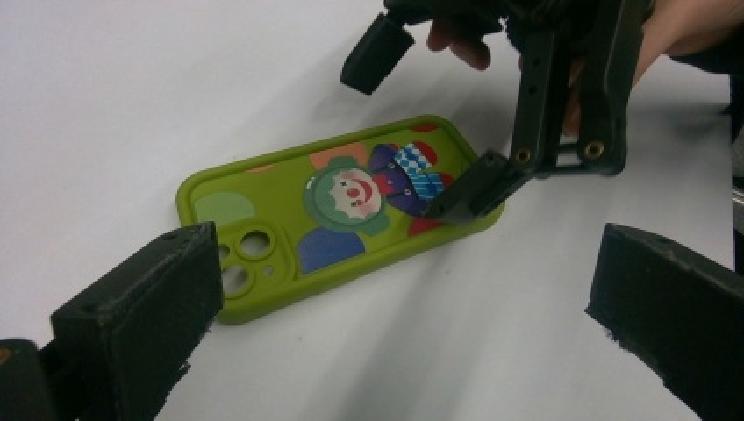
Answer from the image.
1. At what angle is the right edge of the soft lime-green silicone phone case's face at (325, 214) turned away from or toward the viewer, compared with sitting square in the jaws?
6° away from the viewer
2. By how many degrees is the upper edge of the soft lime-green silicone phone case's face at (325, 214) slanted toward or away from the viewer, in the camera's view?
34° away from the viewer
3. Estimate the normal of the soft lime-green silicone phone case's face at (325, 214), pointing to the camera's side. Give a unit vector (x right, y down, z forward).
x=0.11, y=-0.56, z=-0.82
